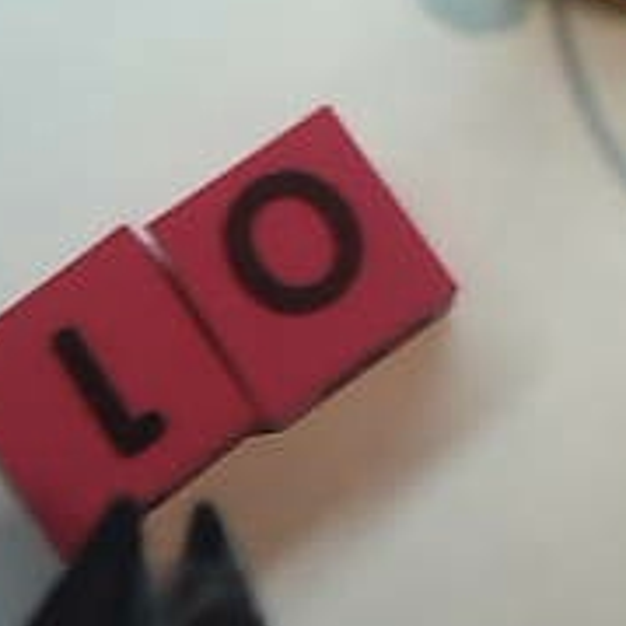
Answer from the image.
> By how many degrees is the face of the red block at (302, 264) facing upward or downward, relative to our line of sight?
9° upward
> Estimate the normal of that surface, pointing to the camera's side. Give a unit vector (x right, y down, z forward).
(-0.02, -0.12, -0.99)
